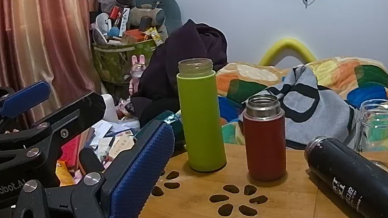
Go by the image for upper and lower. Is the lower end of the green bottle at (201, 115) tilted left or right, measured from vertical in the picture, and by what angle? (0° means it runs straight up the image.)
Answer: right by 7°
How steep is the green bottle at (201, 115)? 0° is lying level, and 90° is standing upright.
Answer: 88°
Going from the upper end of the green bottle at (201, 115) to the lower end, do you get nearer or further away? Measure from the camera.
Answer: further away
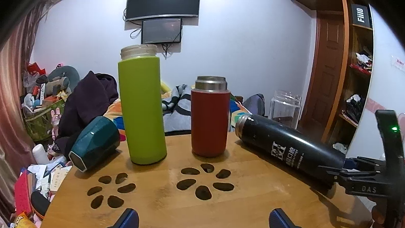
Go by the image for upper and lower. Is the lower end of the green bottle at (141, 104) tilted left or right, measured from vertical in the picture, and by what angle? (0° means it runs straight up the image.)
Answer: right by 5°
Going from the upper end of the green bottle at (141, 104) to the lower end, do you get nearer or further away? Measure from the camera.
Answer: further away
